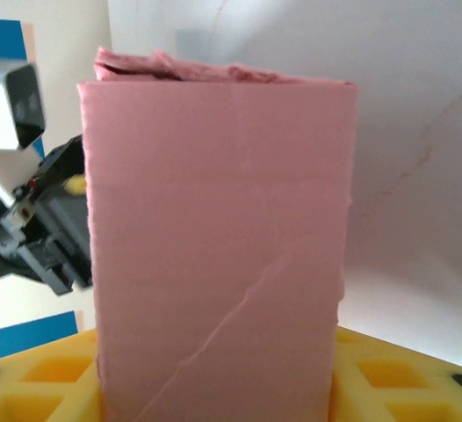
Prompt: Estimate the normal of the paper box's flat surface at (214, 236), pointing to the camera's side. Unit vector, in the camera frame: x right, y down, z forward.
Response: x=0.06, y=0.17, z=-0.98

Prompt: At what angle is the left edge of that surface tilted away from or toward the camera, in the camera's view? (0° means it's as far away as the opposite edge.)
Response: Toward the camera by 1 degree.

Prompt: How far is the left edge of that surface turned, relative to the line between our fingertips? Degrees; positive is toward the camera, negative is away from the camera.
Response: 2

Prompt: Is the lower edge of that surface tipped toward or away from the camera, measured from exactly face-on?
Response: Away from the camera.

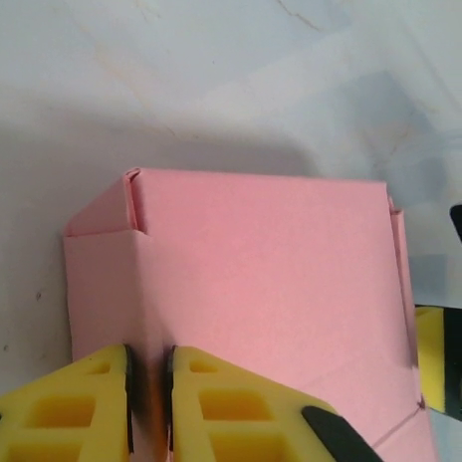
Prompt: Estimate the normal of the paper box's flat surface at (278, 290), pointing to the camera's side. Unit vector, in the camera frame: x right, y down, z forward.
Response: x=0.74, y=-0.09, z=-0.66

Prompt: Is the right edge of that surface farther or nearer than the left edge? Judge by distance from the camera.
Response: Farther.

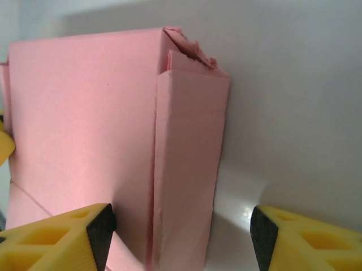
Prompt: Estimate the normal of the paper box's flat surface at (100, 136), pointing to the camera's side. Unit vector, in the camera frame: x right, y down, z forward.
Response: x=-0.60, y=0.10, z=-0.79

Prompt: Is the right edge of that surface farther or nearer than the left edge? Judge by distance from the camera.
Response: Nearer.

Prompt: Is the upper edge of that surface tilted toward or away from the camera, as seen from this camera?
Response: Toward the camera.

